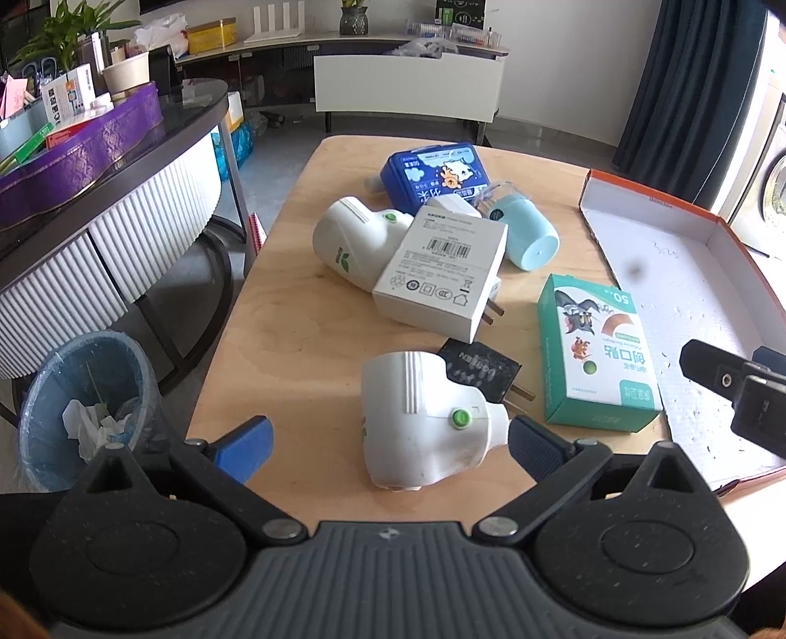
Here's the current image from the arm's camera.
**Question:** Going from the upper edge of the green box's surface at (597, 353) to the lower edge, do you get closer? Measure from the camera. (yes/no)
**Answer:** Yes

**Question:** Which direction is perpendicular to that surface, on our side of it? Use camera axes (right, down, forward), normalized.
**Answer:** [0.04, -0.65, -0.76]

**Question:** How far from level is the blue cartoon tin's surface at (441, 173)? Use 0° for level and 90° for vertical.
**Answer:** 39°

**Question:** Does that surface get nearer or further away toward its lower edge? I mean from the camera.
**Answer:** Nearer

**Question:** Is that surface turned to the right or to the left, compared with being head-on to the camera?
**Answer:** Right

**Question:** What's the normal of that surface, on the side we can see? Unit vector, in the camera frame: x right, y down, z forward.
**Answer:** [0.36, -0.09, -0.93]

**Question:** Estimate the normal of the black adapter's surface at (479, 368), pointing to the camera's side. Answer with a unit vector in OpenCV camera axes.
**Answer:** [0.03, -0.63, -0.78]

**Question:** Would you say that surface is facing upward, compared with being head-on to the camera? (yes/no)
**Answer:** Yes

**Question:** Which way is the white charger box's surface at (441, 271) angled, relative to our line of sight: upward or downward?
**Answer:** Up

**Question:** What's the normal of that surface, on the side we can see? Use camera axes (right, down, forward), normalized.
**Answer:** [-0.16, -0.53, -0.83]

